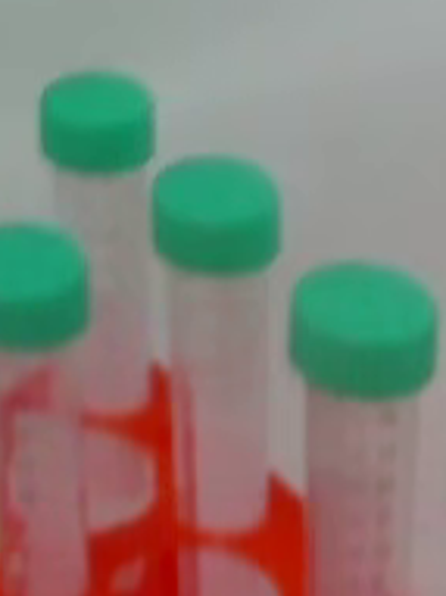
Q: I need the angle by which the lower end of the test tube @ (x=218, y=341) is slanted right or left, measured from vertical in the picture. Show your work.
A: Ends: lower (x=228, y=535); upper (x=210, y=157)
Result: 3° right
